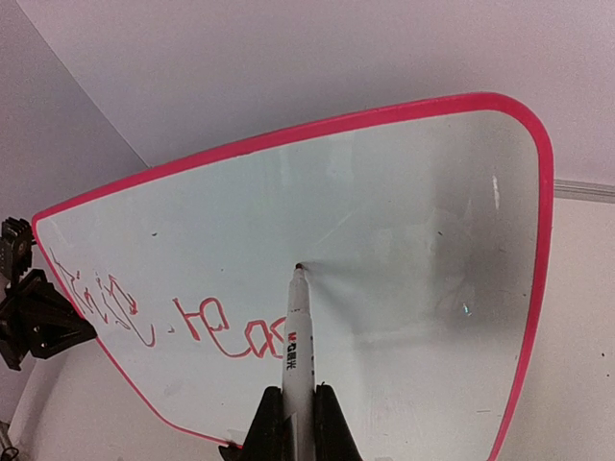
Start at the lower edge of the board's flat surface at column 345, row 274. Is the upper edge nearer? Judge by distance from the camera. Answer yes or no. Yes
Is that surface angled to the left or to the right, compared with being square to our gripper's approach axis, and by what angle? To the left by 18 degrees
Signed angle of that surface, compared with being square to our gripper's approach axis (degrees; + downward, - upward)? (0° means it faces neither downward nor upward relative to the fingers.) 3
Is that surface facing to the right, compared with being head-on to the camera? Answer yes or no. No
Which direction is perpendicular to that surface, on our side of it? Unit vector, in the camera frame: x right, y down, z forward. [-0.29, 0.47, -0.83]
